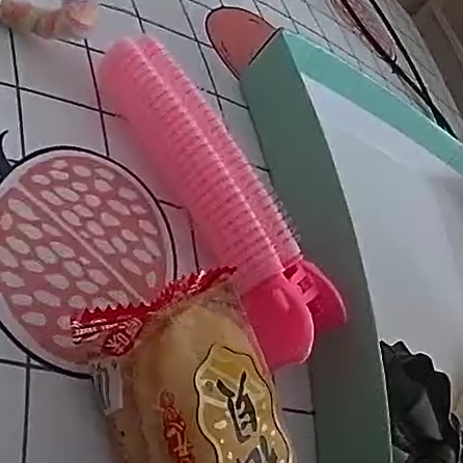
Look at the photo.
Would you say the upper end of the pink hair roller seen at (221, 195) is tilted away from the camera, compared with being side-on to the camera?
Yep
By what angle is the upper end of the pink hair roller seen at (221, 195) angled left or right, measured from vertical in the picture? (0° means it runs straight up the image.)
31° left
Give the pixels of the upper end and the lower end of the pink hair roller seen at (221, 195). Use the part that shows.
(115, 43) and (304, 360)
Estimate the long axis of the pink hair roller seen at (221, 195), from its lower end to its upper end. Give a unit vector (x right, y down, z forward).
x=-0.52, y=-0.85, z=0.12
